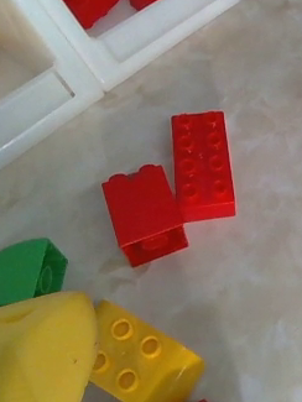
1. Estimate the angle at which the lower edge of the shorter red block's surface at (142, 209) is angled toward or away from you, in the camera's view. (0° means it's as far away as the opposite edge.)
toward by 26°
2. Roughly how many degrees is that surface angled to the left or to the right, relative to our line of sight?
left by 11°
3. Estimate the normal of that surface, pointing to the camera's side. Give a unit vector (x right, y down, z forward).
(-0.16, -0.45, -0.88)
